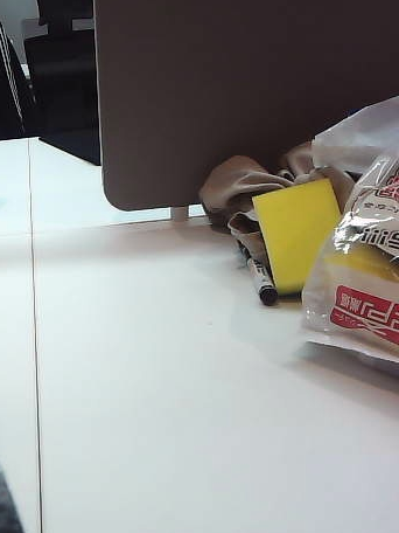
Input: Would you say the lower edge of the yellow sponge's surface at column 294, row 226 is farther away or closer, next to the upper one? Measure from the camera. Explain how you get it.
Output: Normal (right, down, forward): (-0.26, -0.38, -0.89)
Result: closer
